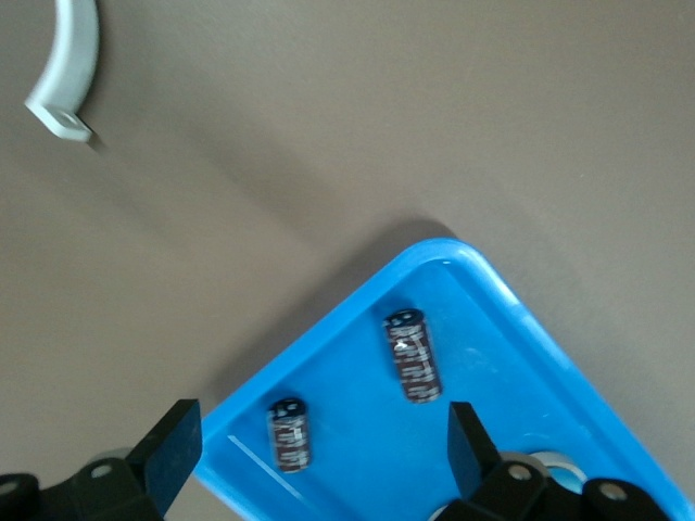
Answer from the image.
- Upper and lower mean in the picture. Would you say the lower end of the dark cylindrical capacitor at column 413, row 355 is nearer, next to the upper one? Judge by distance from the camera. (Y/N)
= N
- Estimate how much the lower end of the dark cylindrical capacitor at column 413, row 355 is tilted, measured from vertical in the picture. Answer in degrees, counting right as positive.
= 13
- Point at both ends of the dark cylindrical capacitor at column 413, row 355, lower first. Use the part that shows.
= column 424, row 402 and column 402, row 310
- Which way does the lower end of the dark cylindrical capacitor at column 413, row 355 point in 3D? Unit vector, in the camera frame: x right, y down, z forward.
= [0.25, 0.94, 0.23]
